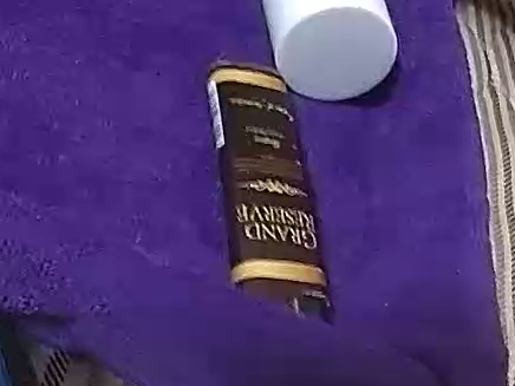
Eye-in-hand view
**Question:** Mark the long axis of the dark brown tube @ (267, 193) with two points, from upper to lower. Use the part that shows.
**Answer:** (238, 61) and (287, 328)

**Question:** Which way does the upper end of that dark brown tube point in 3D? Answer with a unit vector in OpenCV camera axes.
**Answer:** x=-0.16, y=-0.82, z=0.54

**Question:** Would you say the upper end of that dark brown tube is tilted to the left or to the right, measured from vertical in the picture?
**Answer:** To the left.

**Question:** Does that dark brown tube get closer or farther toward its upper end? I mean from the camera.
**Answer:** Farther.

